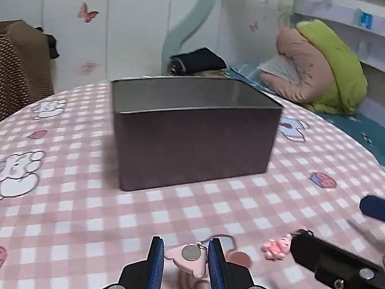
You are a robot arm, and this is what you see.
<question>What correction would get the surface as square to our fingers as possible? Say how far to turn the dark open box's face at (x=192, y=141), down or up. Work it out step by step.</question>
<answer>Normal (right, down, forward): x=0.31, y=0.48, z=-0.82
Fingers: x=-0.04, y=-0.12, z=0.99
Result: turn it up by 23 degrees</answer>
